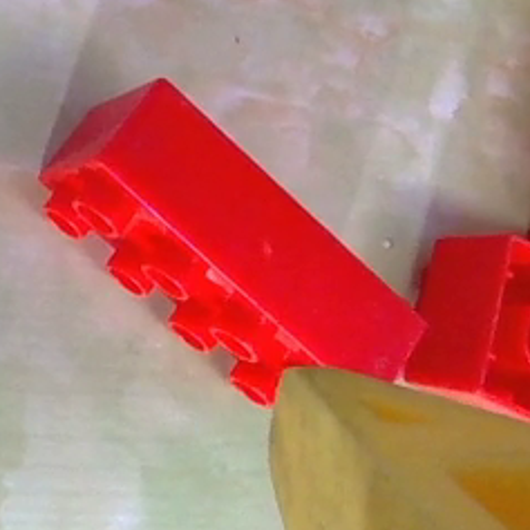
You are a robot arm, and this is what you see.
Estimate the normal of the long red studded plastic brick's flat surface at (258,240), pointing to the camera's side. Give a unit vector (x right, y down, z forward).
(0.55, -0.02, -0.84)
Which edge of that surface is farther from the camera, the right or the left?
right
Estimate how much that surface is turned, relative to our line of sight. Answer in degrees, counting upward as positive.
3
